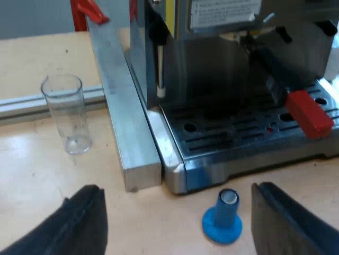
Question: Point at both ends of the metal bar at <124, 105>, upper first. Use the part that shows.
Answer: <97, 15> and <148, 188>

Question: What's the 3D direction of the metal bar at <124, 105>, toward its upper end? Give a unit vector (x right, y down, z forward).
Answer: x=-0.28, y=-0.69, z=0.67

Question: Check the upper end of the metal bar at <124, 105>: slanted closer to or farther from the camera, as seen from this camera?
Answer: farther from the camera

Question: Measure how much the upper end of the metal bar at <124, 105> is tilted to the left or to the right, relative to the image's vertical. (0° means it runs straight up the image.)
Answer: to the left by 16°

